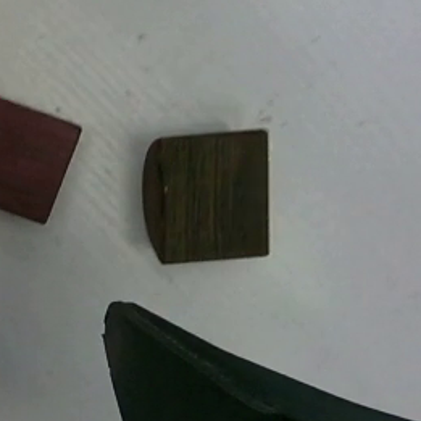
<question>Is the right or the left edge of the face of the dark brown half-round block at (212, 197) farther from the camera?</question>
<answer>Right.</answer>
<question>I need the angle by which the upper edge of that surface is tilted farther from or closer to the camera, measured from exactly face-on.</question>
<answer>Closer by 11°.</answer>
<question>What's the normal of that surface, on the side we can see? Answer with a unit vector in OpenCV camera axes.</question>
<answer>(0.34, 0.20, -0.92)</answer>
